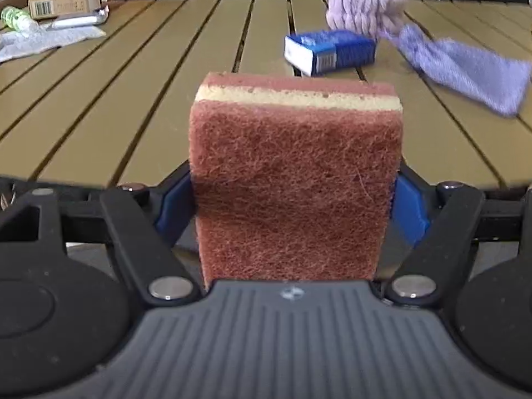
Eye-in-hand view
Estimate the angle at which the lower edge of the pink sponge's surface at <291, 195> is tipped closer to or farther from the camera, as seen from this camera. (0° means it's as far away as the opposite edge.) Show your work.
Normal (right, down, forward): [-0.07, 0.53, -0.84]
Result: 32° farther

